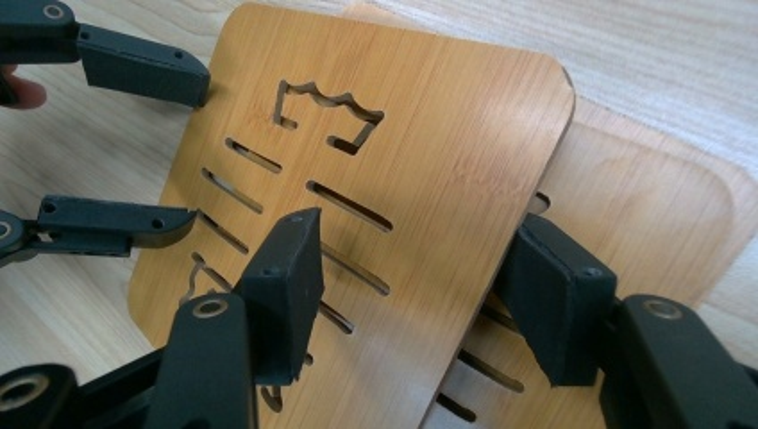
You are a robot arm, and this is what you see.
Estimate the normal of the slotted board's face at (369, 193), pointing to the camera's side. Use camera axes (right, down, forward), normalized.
[-0.49, -0.12, -0.86]
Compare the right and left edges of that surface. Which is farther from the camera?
left
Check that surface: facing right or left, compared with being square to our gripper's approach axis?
left
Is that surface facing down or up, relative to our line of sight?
up
